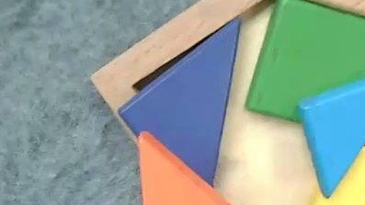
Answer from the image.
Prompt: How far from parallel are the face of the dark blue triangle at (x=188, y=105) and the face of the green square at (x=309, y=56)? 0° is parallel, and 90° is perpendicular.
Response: 10 deg

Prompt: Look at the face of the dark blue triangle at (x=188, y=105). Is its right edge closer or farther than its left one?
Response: Farther

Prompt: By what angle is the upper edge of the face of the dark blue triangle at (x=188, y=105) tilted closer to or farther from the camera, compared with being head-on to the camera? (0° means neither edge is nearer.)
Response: Closer by 8 deg

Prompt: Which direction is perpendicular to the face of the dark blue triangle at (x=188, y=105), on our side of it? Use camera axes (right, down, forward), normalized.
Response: (0.14, 0.13, -0.98)

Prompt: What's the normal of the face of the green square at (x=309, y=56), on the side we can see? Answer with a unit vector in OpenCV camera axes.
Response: (-0.02, 0.19, -0.98)

